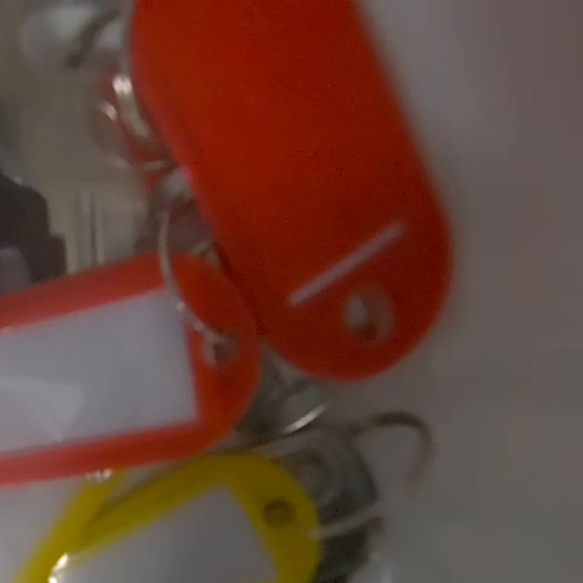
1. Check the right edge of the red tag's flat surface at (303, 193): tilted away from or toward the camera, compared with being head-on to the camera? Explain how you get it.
Normal (right, down, forward): (0.32, -0.01, -0.95)
Result: away from the camera
